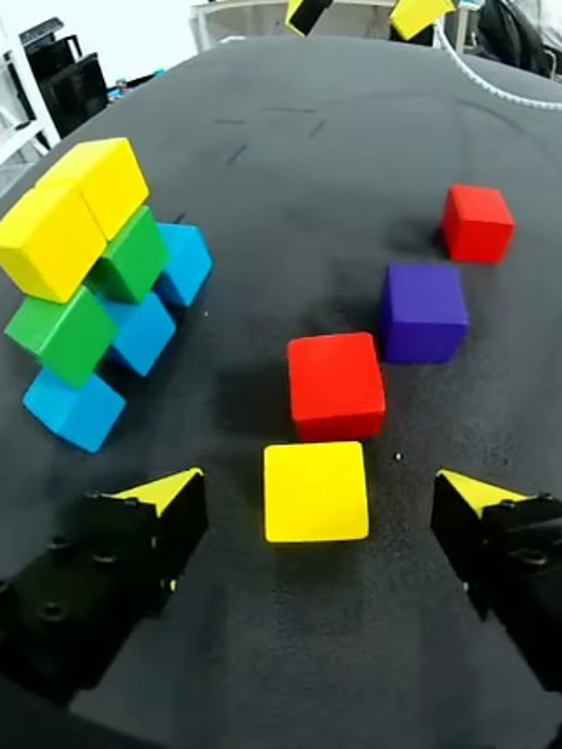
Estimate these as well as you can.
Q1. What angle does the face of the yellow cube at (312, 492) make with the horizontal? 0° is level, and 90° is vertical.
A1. 1 degree

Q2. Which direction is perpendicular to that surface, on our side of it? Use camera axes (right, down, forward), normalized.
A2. [-0.12, -0.42, -0.90]

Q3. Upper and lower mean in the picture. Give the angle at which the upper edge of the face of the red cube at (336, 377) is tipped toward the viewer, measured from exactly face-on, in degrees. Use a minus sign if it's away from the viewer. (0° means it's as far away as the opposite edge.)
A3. -25

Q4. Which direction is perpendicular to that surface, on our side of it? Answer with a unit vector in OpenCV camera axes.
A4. [-0.13, -0.42, -0.90]

